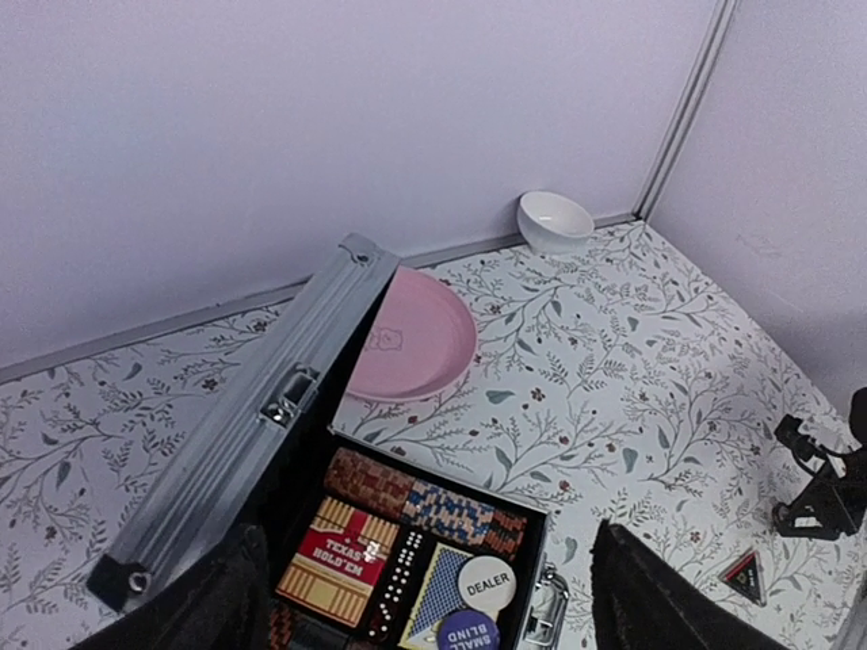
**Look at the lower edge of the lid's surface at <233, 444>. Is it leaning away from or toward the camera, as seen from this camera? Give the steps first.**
Normal (right, down, forward): [0.40, -0.58, -0.71]
Result: Toward.

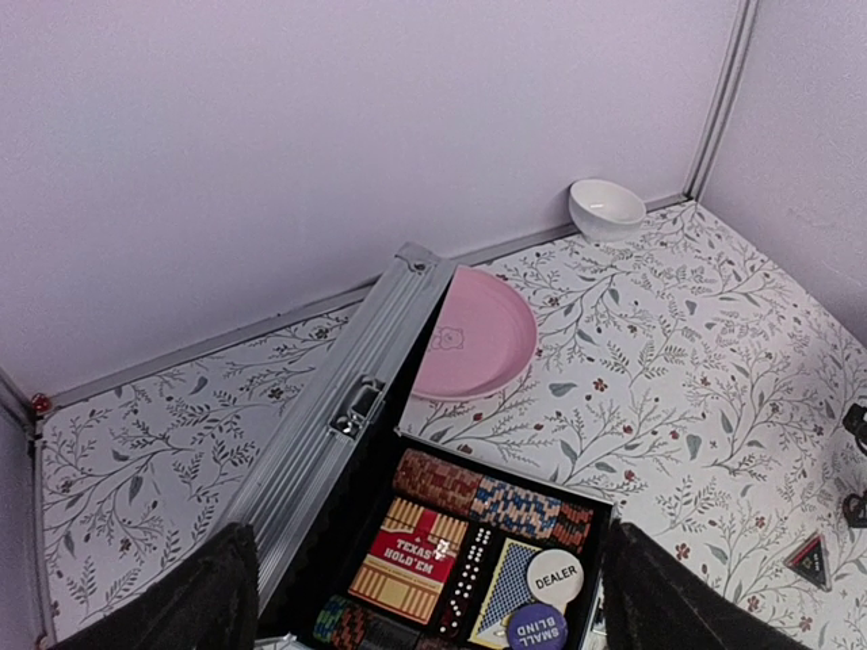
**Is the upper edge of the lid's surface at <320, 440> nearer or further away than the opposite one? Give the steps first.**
Normal (right, down, forward): [0.28, -0.58, -0.76]
Result: Further away.

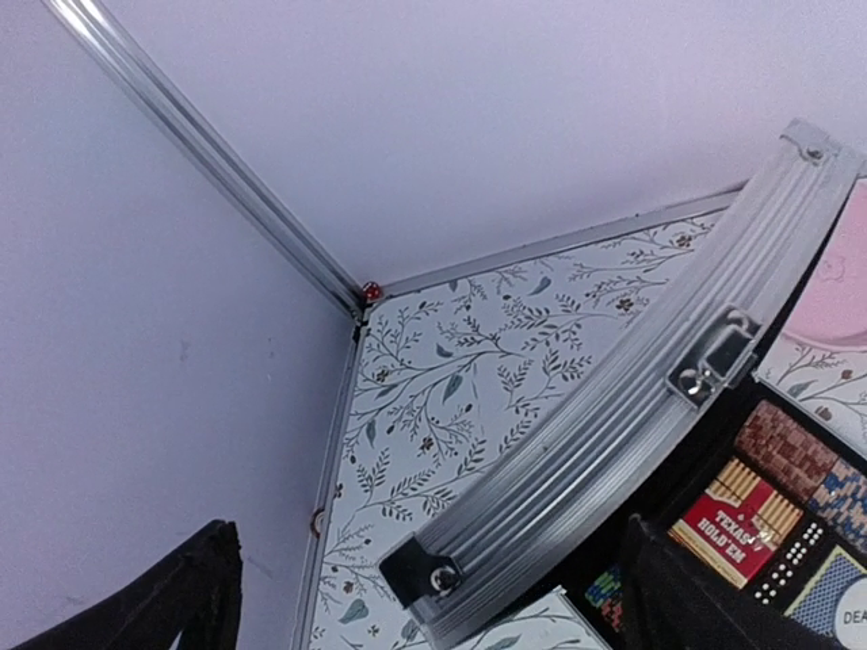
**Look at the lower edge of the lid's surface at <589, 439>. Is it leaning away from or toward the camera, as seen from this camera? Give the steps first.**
Normal (right, down, forward): [-0.33, -0.42, -0.84]
Result: Toward.

